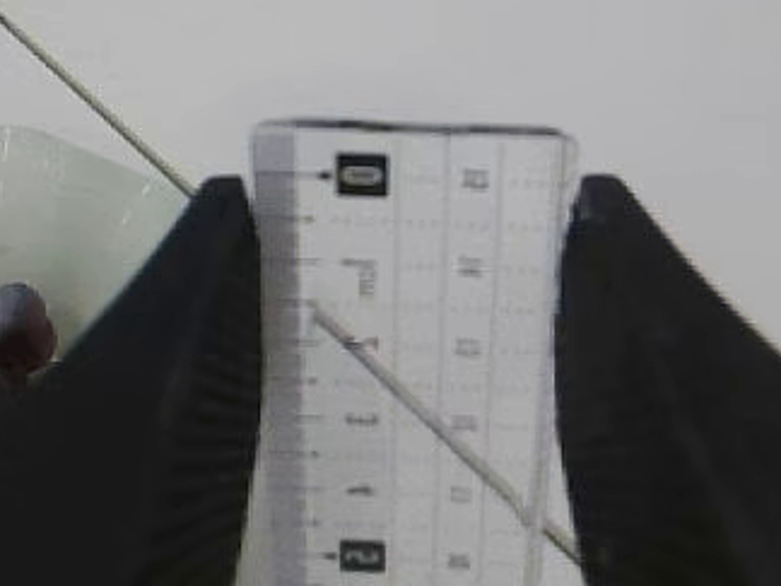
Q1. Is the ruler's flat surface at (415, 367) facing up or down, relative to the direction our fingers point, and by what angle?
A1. 0°

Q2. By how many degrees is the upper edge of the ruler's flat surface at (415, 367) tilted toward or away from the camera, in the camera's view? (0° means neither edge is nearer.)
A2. toward by 44°

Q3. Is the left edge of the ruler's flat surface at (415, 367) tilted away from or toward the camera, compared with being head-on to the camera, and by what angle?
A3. away by 2°

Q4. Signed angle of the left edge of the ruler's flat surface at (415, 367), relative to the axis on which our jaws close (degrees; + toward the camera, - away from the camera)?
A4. -3

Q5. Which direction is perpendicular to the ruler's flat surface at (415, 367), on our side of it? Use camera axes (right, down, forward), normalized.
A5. (-0.04, 0.65, -0.76)

